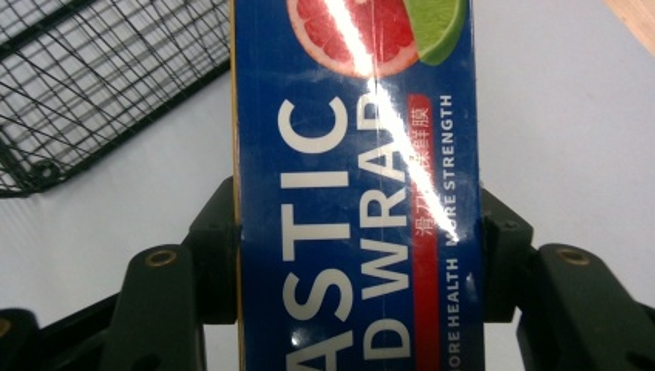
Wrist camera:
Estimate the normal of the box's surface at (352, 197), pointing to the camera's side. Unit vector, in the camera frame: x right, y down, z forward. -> [0.02, -0.02, -1.00]
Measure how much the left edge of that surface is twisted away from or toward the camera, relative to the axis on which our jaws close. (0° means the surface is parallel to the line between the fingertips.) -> 1° toward
